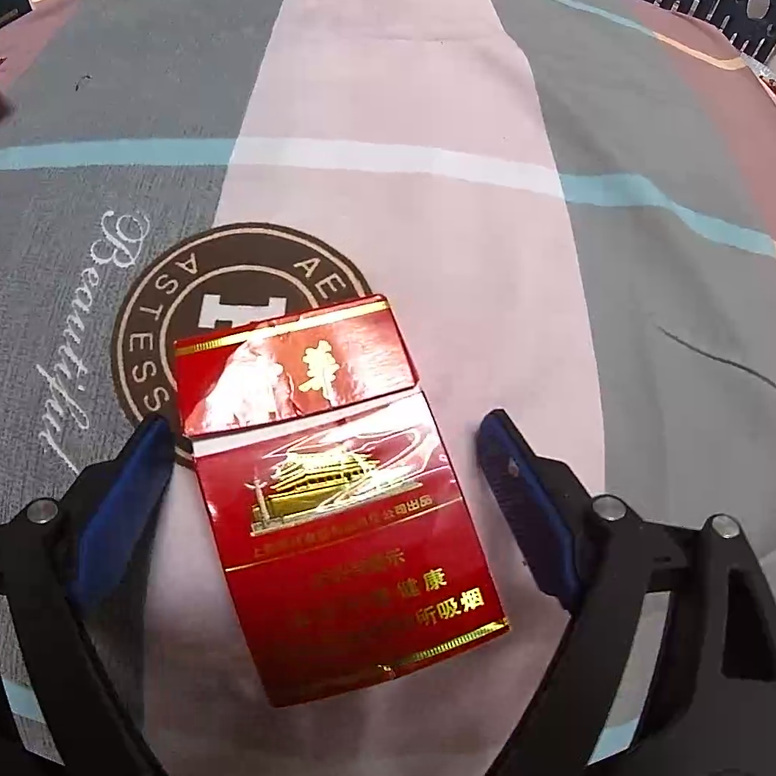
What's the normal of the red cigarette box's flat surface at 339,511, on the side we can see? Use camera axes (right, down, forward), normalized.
(0.13, -0.26, -0.96)
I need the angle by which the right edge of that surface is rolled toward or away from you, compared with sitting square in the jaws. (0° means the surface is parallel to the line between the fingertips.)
0 degrees.
